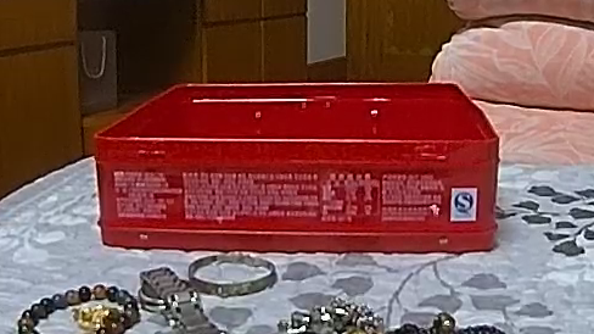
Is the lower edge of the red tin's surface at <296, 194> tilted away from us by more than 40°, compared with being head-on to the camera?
No

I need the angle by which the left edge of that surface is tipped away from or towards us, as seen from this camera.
Away by 5°

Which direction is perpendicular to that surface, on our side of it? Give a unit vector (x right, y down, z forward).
x=-0.09, y=0.23, z=-0.97

